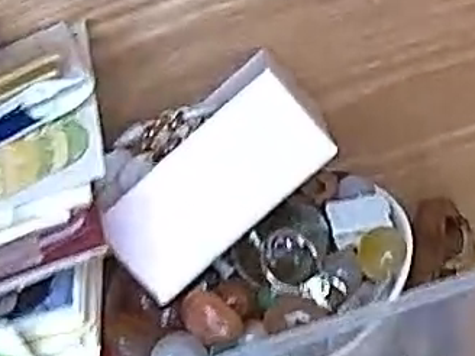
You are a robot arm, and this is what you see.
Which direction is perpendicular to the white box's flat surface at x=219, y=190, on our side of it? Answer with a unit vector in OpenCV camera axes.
x=0.01, y=0.27, z=-0.96

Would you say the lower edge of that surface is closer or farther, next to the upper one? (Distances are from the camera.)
Farther.

